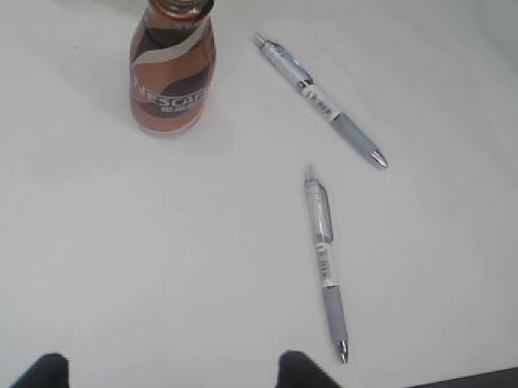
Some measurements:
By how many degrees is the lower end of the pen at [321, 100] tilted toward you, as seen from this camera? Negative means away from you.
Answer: 7
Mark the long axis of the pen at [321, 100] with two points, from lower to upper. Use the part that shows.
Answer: [385, 167] and [256, 33]
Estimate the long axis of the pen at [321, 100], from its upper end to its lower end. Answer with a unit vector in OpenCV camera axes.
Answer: [0.67, 0.74, -0.07]
